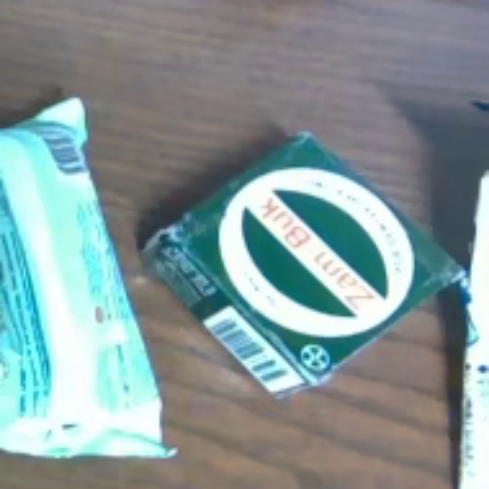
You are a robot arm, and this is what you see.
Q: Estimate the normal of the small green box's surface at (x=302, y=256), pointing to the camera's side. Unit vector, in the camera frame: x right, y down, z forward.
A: x=0.42, y=-0.31, z=-0.85
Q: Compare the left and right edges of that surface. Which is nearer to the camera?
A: The left edge
